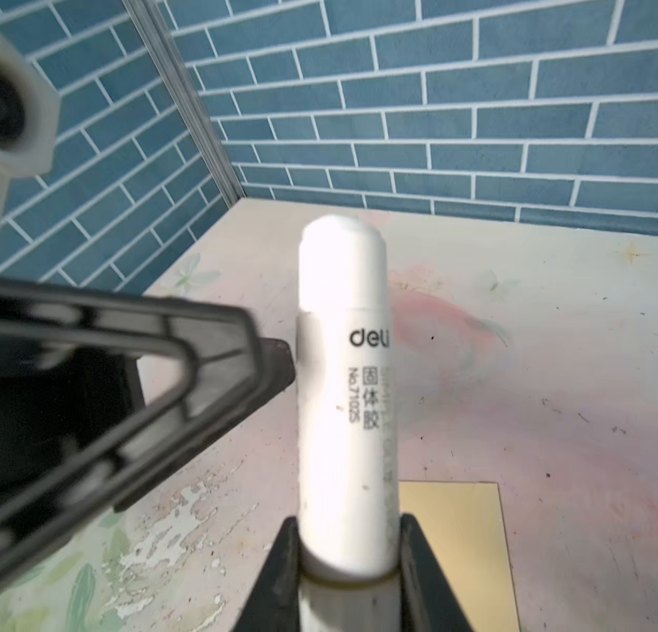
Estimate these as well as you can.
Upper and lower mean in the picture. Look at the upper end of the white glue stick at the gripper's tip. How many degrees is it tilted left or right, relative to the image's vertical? left by 1 deg
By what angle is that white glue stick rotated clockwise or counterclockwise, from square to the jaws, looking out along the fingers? counterclockwise by 1 deg
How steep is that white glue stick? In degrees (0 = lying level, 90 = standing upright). 34 deg
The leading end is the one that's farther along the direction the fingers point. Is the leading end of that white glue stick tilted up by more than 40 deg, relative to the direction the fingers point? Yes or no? yes
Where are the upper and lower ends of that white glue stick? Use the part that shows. column 344, row 215 and column 351, row 631
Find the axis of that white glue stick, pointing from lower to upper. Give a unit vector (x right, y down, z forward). x=-0.01, y=-0.99, z=0.16
